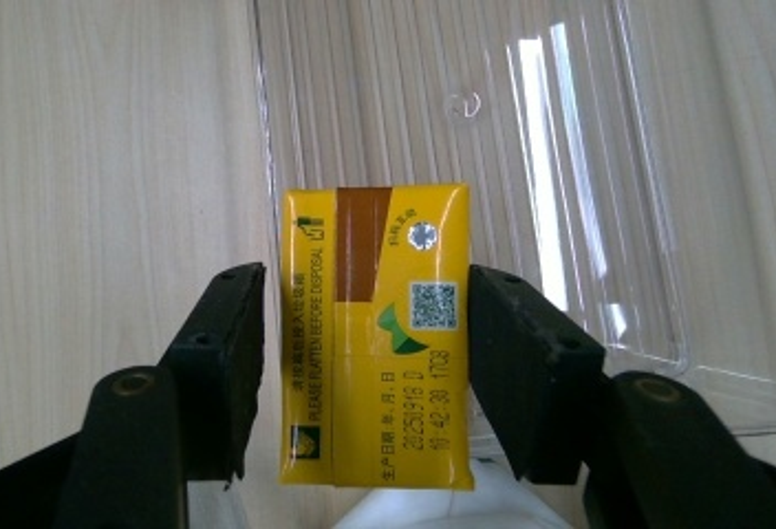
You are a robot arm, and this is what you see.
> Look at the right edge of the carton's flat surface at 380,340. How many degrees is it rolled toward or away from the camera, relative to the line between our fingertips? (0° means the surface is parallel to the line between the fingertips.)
toward the camera by 7 deg
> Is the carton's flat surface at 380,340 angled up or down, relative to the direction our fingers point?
up
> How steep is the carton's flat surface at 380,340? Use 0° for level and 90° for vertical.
0 deg
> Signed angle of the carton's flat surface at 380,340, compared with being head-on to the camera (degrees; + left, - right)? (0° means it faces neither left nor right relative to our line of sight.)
-1
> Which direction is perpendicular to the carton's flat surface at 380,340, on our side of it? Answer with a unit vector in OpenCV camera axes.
(0.03, -0.10, -0.99)
